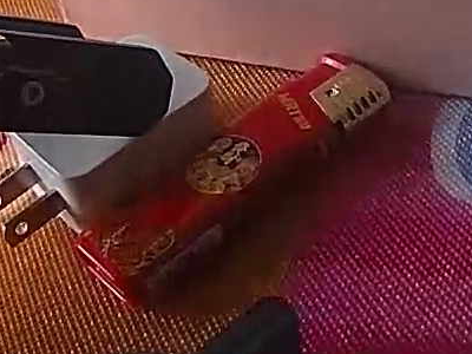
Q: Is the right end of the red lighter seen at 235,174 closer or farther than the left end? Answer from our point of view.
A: Farther.
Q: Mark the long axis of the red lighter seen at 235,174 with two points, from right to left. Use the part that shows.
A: 369,62 and 105,288
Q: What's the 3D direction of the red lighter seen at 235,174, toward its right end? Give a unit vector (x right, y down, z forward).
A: (0.71, -0.60, 0.37)
